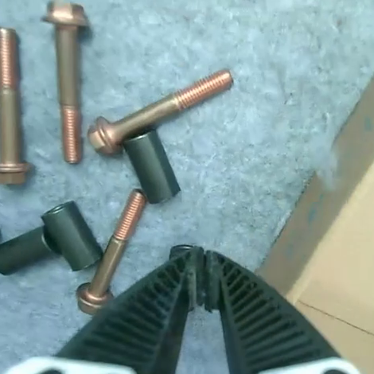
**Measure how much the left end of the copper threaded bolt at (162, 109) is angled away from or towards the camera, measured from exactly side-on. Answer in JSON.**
{"direction": "away", "degrees": 5}

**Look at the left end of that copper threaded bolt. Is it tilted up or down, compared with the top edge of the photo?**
Down.

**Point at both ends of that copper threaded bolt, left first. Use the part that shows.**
(91, 143) and (231, 75)

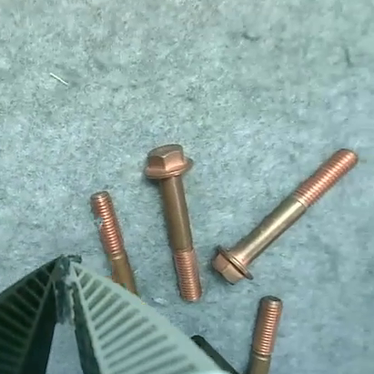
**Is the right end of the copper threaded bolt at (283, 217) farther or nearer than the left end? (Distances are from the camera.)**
Farther.

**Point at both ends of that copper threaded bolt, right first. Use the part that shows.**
(352, 151) and (222, 275)

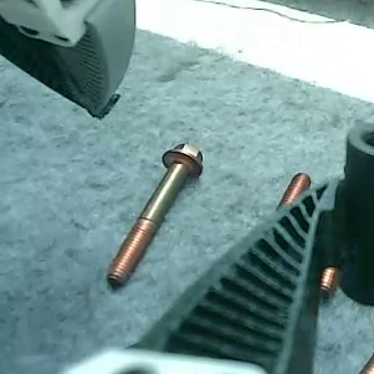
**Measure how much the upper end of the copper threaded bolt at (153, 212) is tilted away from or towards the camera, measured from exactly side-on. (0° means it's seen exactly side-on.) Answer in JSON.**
{"direction": "away", "degrees": 29}

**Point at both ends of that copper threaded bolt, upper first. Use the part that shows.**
(193, 146) and (111, 285)

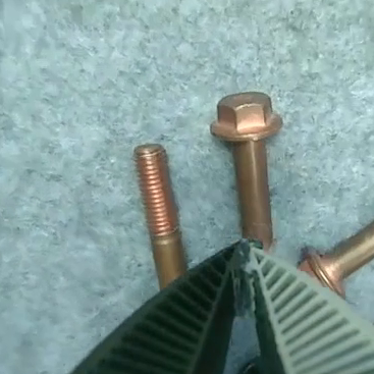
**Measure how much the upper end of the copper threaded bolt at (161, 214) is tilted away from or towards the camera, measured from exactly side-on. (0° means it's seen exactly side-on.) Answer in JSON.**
{"direction": "towards", "degrees": 19}

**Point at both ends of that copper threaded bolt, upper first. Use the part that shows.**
(146, 144) and (174, 285)

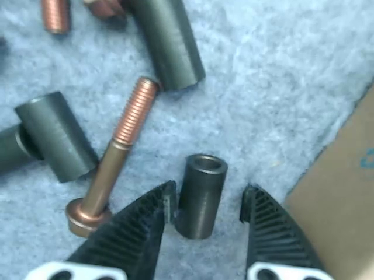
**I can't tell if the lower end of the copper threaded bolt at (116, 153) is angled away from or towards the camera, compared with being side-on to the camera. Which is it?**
Away.

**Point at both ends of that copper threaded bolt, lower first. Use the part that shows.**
(79, 235) and (149, 79)

